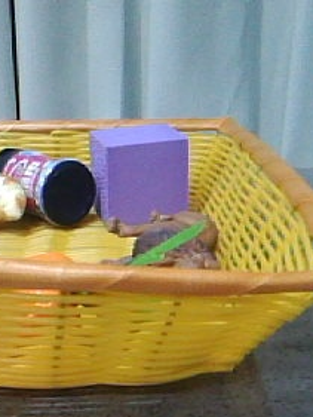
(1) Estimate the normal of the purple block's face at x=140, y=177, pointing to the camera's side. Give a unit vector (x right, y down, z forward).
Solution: x=0.26, y=0.31, z=-0.91
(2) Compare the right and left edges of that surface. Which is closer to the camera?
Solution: The left edge.
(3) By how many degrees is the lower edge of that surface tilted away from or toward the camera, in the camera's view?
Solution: Away from the camera by 16°.
